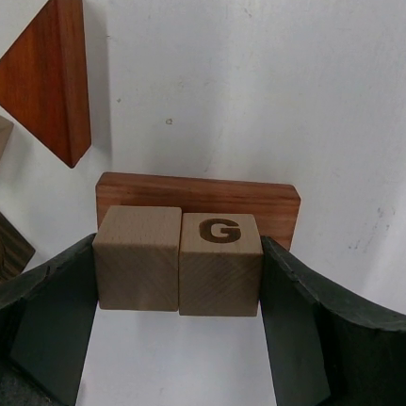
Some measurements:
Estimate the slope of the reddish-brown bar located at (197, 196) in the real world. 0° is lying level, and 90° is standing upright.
0°
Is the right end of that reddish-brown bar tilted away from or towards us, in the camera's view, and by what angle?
away by 4°
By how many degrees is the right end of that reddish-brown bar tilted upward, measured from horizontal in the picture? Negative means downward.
-6
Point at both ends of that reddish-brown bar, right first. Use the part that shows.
(300, 207) and (95, 184)
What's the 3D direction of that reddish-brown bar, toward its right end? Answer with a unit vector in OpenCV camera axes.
x=0.99, y=0.11, z=0.07
